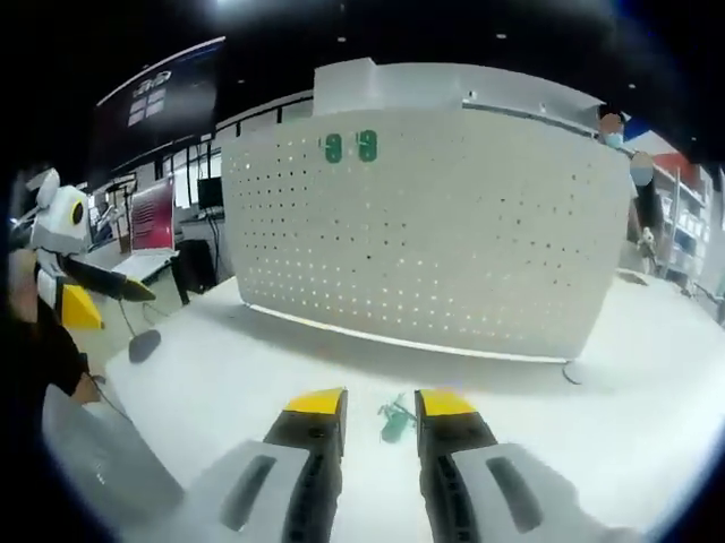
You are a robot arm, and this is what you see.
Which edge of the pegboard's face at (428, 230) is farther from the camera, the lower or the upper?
Lower
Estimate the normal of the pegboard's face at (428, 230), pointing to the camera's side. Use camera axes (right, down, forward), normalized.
x=-0.35, y=0.37, z=-0.86
